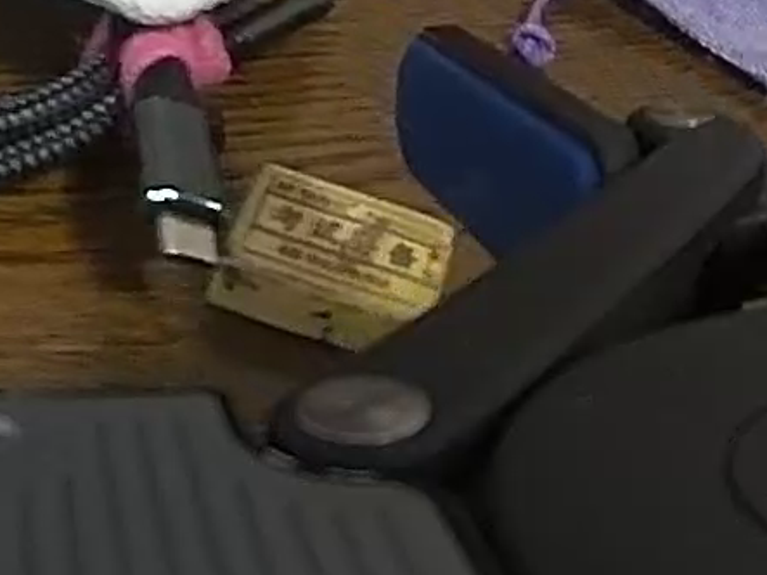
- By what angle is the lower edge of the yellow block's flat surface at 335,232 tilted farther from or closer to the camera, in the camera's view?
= Closer by 39 degrees
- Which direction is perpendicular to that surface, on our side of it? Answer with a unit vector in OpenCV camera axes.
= x=0.24, y=-0.58, z=-0.78
